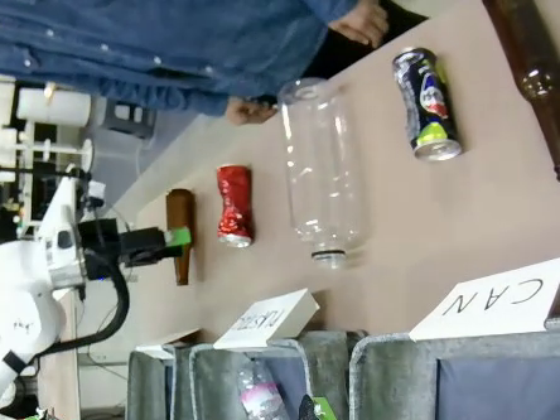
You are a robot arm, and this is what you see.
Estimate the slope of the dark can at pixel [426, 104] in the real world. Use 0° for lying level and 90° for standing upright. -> 1 degree.
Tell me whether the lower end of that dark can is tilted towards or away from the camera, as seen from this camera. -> Towards the camera.
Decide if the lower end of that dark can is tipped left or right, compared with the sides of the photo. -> Right.
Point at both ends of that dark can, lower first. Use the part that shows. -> [439, 161] and [410, 47]
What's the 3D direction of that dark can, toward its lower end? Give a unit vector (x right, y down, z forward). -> x=0.08, y=0.96, z=-0.28
